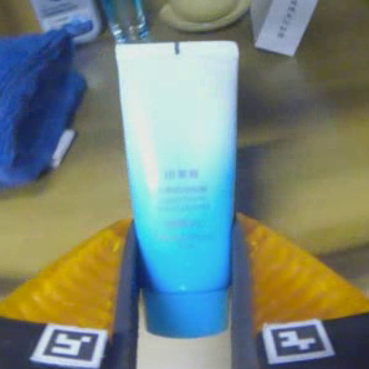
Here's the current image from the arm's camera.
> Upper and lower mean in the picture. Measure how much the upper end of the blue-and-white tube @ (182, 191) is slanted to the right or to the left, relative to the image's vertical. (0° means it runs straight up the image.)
3° left.
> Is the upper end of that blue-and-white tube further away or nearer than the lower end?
Nearer.
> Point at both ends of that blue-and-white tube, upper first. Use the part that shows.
(176, 41) and (189, 338)
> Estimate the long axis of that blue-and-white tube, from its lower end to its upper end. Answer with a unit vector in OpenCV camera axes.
[-0.03, -0.95, -0.32]
